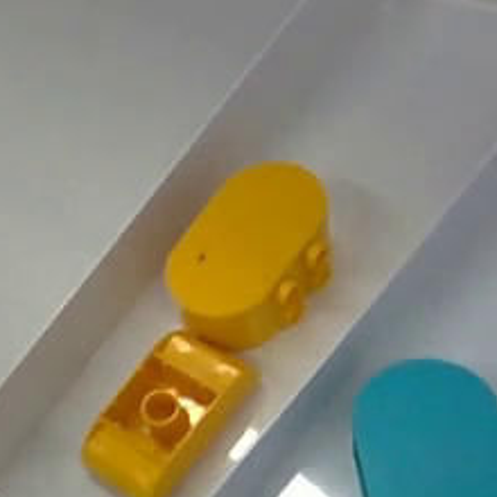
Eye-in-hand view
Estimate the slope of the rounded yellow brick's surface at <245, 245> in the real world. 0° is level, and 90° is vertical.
0°
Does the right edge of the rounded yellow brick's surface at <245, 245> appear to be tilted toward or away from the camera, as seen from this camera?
toward the camera
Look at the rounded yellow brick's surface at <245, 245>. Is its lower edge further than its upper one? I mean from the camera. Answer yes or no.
no
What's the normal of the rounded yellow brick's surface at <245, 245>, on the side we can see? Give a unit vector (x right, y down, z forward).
[-0.14, -0.49, -0.86]
